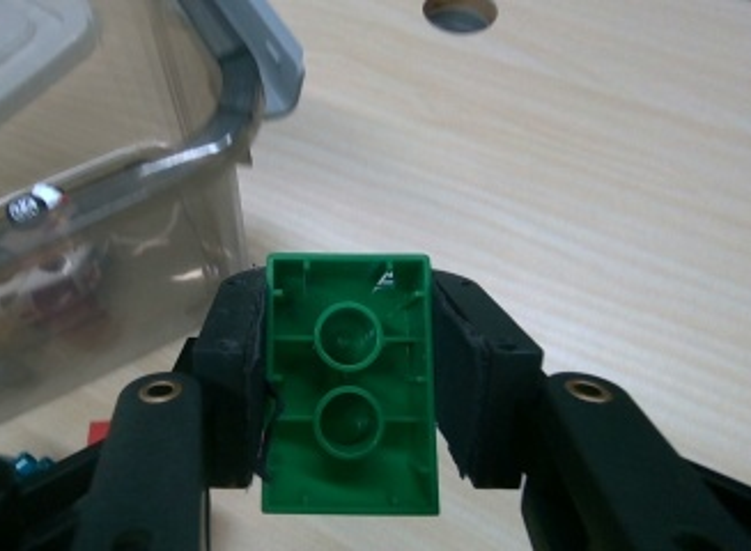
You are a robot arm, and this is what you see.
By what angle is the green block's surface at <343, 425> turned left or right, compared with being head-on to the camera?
7 degrees right

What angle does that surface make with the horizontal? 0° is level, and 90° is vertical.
8 degrees

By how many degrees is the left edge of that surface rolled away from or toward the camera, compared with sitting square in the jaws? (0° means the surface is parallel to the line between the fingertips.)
2 degrees toward

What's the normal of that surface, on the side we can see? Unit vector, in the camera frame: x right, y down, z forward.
(0.17, -0.34, -0.92)

